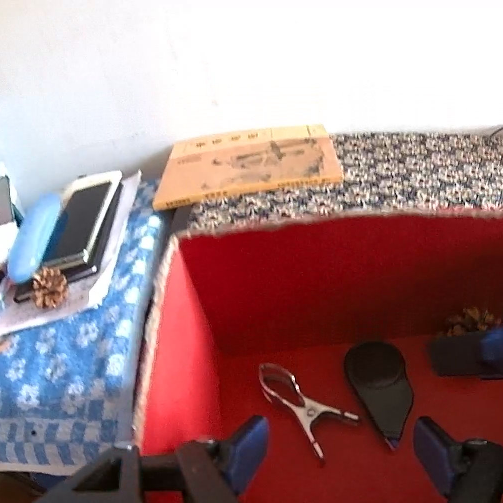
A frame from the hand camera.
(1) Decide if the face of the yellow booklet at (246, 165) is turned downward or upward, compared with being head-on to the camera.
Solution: Up
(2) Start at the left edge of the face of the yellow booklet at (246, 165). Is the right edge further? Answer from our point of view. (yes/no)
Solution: No
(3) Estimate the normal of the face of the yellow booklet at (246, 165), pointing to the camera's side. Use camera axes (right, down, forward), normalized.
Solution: (-0.16, -0.71, -0.68)
